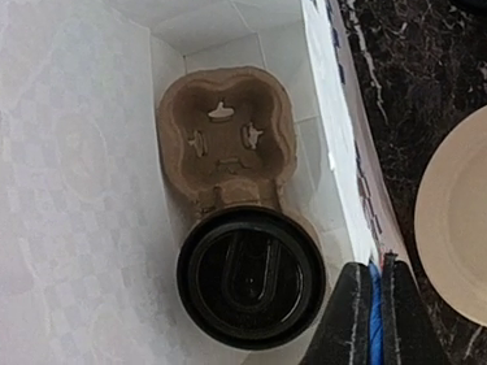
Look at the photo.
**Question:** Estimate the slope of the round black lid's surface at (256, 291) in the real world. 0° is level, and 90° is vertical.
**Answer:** 6°

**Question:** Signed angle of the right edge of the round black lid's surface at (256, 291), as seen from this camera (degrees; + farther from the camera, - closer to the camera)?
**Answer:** -11

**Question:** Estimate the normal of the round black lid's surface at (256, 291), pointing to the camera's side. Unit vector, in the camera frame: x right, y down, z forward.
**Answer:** x=-0.22, y=-0.06, z=-0.97

